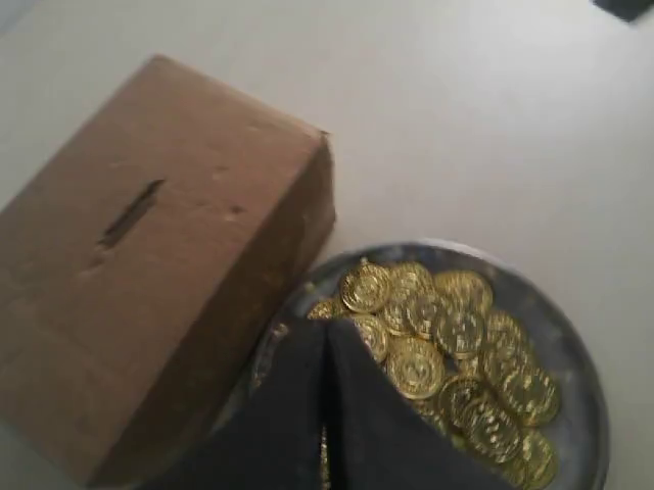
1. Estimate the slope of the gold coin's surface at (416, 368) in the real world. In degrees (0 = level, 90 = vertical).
1 deg.
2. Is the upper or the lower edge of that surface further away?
The upper edge.
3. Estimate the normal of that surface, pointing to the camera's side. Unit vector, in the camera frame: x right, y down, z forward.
(-0.11, -0.40, -0.91)
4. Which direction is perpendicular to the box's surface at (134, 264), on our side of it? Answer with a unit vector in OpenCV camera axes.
(-0.11, -0.39, -0.91)
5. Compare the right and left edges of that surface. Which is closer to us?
The right edge.
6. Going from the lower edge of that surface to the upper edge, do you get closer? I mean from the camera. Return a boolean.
False
